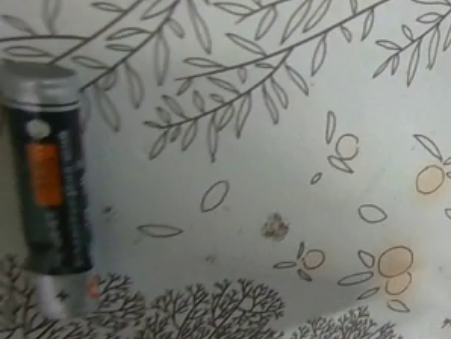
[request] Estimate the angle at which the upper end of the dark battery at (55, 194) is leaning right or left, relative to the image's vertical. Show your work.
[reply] Ends: upper (45, 64); lower (64, 317)
Result: left by 4 deg
